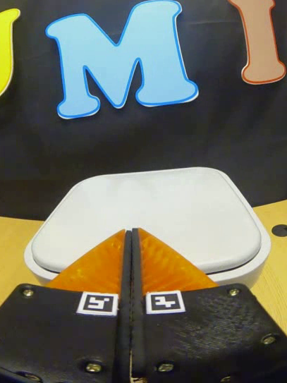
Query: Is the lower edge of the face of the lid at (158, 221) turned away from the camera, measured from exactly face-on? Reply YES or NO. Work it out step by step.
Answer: Normal (right, down, forward): [-0.08, -0.88, -0.46]
Result: NO
